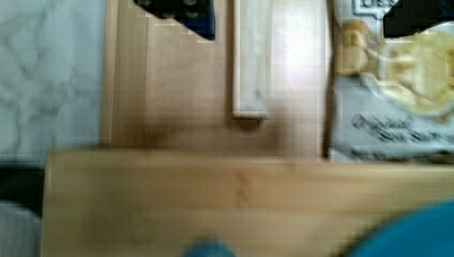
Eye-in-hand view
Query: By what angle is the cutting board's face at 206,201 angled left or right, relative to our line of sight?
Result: 3 deg left
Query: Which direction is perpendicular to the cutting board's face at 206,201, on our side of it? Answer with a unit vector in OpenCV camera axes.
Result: x=0.00, y=-0.03, z=-1.00
